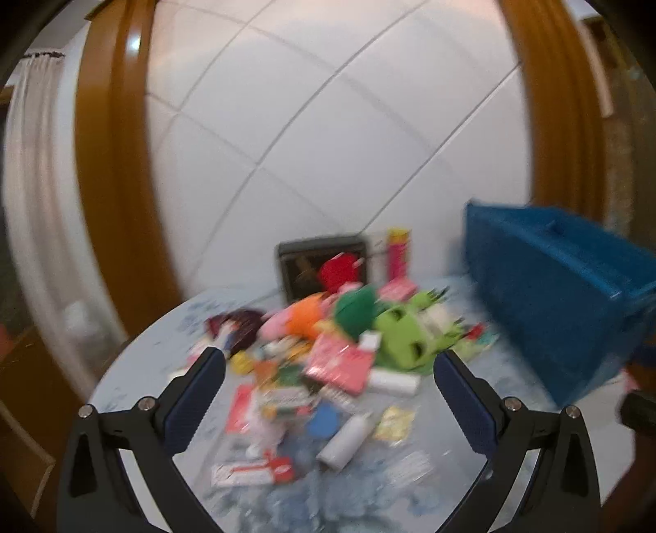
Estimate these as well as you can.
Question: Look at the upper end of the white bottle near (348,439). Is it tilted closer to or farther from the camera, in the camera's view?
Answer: farther from the camera

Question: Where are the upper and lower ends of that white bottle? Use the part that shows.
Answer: (371,412) and (324,466)

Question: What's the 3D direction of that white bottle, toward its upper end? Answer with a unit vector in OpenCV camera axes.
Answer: (0.62, -0.34, 0.71)

